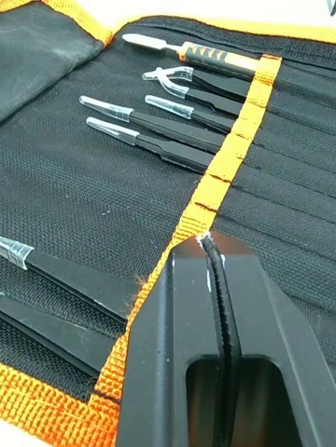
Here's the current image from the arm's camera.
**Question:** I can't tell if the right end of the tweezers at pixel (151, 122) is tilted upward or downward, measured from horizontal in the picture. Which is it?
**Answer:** Downward.

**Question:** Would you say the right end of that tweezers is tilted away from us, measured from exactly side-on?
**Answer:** No.

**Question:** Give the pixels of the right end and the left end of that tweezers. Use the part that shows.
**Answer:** (221, 145) and (79, 99)

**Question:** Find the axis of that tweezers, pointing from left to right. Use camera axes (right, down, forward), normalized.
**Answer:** [0.91, 0.36, -0.22]

